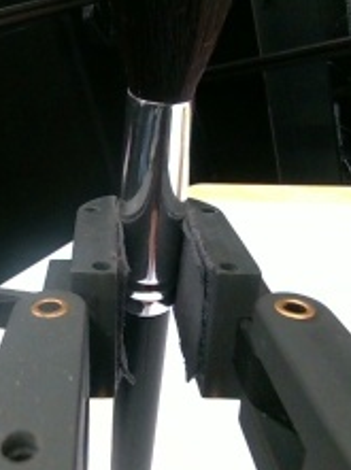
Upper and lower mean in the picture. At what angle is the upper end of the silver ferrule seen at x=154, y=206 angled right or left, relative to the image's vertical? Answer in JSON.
{"direction": "right", "degrees": 1}

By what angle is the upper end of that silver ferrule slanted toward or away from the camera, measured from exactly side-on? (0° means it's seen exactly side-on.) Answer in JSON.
{"direction": "toward", "degrees": 21}

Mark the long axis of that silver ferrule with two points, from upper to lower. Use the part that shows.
x=156, y=95 and x=152, y=316

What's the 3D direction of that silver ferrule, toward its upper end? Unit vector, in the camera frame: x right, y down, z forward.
[0.03, -0.92, -0.39]

